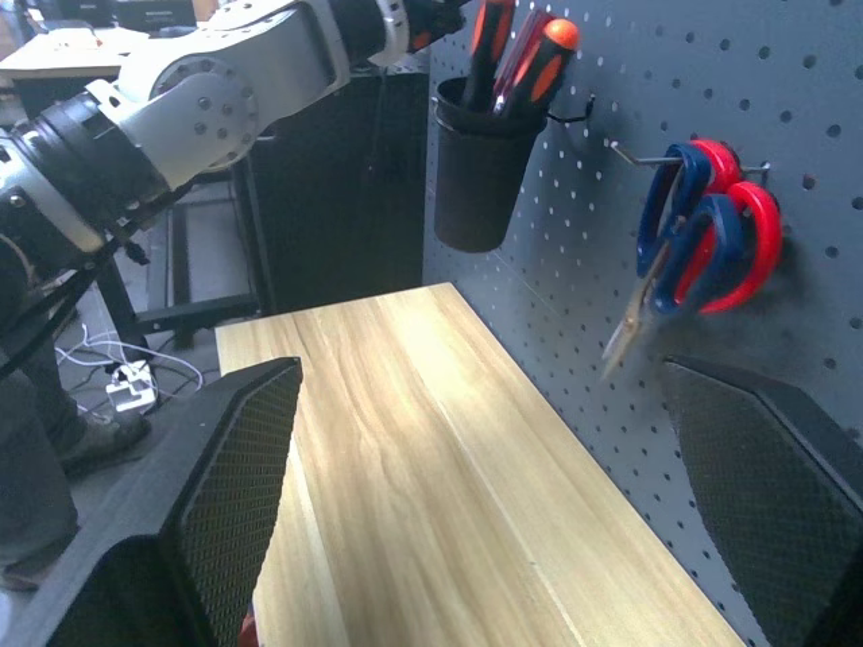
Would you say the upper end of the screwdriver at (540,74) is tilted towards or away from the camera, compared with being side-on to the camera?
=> towards
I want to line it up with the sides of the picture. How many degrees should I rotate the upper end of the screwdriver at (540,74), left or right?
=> turn it 29° left
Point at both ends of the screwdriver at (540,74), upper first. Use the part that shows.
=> (569,21) and (514,123)
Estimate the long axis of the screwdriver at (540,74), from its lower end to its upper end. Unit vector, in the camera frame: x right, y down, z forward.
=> (0.37, -0.62, -0.69)
